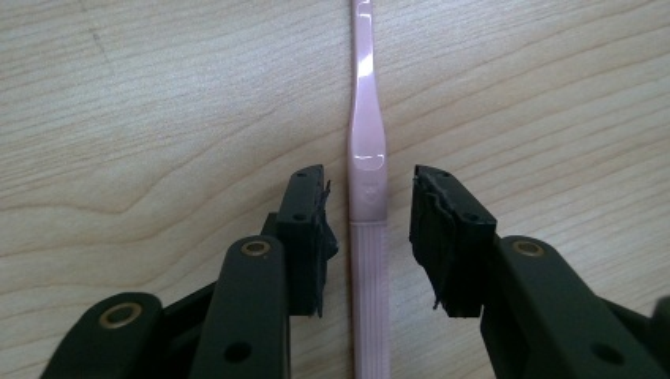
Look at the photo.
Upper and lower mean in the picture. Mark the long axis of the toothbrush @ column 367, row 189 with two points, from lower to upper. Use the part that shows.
column 371, row 378 and column 362, row 0
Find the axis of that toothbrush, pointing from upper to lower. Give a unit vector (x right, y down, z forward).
[0.03, 0.99, 0.12]
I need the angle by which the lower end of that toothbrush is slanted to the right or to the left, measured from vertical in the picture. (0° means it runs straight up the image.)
1 deg right
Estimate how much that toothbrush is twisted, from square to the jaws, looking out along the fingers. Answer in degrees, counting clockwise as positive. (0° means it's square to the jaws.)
-2
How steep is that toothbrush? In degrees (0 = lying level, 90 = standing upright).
2 deg
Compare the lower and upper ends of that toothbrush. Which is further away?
lower
